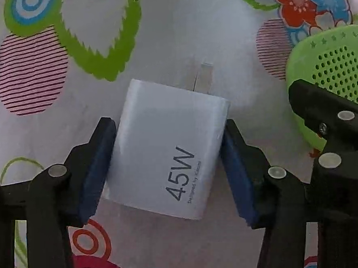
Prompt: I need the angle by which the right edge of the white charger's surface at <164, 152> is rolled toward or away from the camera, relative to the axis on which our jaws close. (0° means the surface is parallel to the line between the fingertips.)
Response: 3 deg toward

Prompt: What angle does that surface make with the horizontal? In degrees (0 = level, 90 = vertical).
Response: 3 deg

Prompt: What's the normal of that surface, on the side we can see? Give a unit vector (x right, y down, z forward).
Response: [0.01, -0.04, -1.00]

